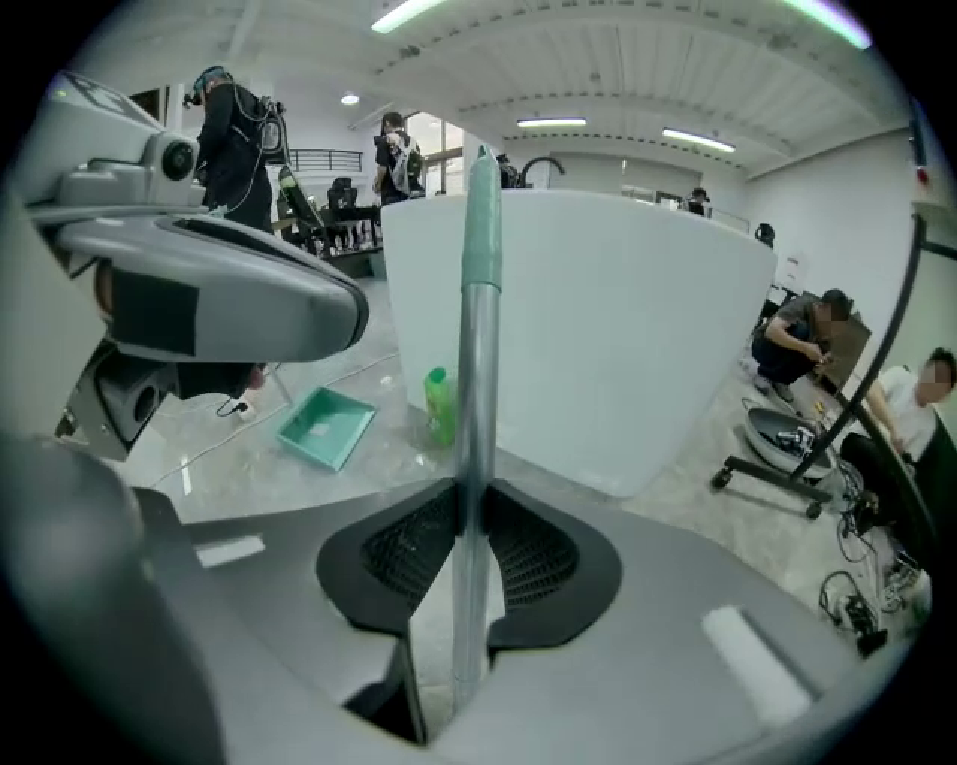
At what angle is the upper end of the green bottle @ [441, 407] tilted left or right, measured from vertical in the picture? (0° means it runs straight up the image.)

left by 6°

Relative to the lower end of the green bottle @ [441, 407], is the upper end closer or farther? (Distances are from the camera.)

closer

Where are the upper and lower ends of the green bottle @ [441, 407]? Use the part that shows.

[437, 368] and [445, 446]

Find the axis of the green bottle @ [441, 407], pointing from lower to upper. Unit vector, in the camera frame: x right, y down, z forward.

x=-0.02, y=-0.90, z=-0.43

